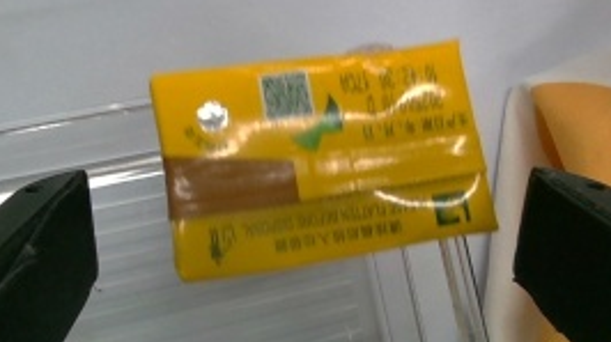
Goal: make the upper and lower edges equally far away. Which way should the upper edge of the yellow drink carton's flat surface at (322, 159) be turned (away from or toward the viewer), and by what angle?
Turn it 4° toward the viewer.

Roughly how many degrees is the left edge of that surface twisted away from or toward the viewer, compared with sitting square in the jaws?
5° toward.

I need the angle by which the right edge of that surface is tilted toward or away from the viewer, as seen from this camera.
13° away.

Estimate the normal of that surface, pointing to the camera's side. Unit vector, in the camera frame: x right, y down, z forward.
(0.18, -0.04, -0.98)

